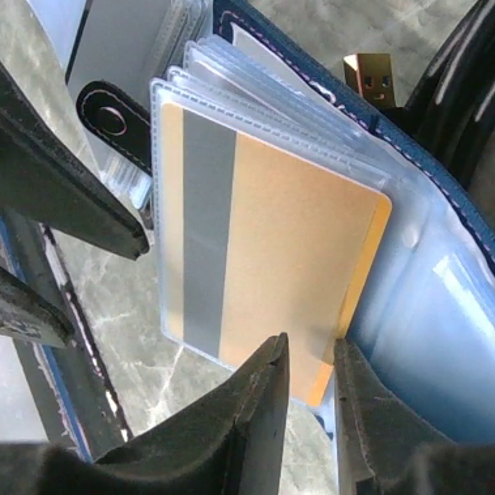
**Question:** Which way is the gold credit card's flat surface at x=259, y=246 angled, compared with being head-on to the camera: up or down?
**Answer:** down

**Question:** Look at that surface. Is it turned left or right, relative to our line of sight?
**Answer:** left

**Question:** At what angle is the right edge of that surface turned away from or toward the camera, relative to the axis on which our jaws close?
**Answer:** 23 degrees toward

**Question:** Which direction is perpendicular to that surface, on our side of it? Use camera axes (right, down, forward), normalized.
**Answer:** [-0.49, 0.58, -0.65]

